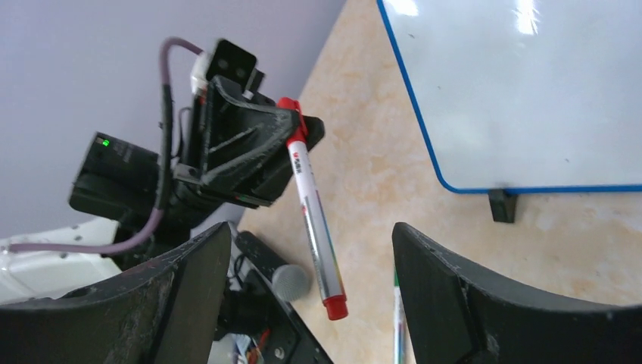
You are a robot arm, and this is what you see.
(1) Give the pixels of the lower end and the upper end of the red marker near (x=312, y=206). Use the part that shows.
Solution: (x=337, y=320) and (x=287, y=96)
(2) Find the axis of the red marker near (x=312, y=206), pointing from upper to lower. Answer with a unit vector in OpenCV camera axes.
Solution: (0.20, 0.78, -0.60)
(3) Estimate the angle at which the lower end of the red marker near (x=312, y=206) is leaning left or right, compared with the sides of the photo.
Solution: 13° right.
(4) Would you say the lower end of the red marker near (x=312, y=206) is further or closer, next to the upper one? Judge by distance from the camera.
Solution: Closer.
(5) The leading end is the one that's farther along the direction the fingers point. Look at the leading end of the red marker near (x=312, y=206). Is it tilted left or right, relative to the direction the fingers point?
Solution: Left.
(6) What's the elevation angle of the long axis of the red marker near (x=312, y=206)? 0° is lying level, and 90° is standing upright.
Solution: 5°.
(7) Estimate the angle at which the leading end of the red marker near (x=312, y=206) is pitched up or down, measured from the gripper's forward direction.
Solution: 3° up.
